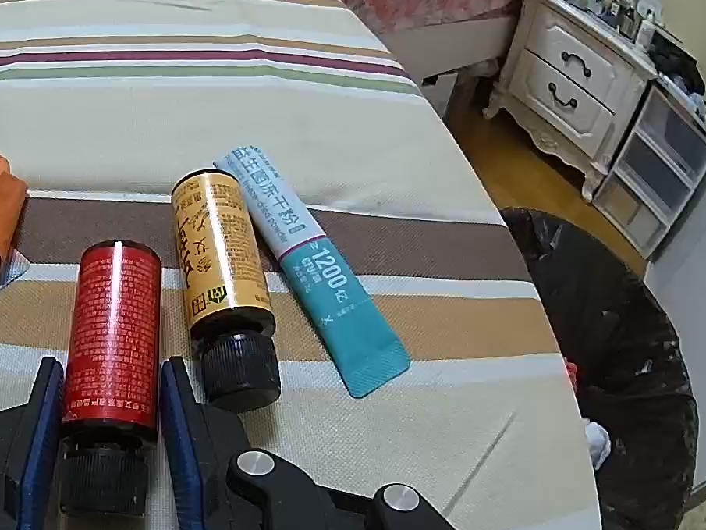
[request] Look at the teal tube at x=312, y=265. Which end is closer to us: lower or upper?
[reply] Lower
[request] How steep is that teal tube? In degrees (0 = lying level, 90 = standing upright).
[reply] 7 degrees
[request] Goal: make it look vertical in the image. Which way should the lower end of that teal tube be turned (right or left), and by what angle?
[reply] Turn it left by 32 degrees
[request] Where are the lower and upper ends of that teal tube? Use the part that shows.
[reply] x=383, y=386 and x=233, y=148
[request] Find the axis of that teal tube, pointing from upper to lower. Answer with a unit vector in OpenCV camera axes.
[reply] x=0.55, y=0.79, z=-0.27
